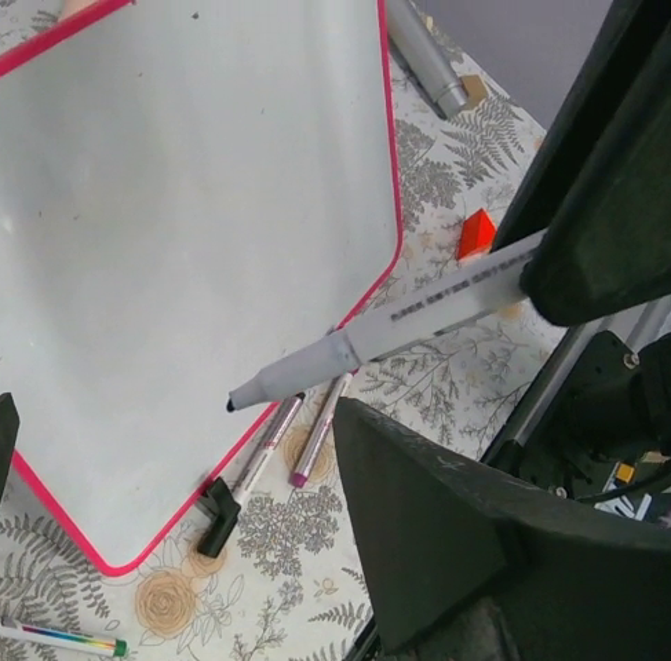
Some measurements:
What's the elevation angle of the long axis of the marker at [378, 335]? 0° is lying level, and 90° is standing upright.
48 degrees

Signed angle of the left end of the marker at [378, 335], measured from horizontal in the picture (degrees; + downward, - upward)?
25

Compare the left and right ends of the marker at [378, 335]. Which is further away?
Left

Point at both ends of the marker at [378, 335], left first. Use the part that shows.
[224, 407] and [557, 251]

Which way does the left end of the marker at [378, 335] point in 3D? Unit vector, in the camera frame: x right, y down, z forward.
(-0.88, 0.44, 0.20)

